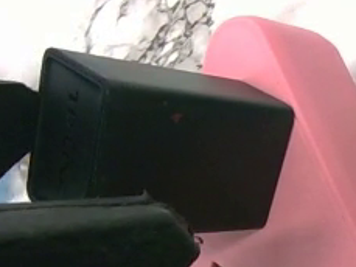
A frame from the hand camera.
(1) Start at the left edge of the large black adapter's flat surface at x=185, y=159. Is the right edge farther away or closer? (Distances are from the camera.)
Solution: farther away
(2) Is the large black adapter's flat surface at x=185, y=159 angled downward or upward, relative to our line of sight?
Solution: downward
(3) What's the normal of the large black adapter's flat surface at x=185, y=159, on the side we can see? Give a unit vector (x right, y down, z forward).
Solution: [0.49, 0.25, -0.83]
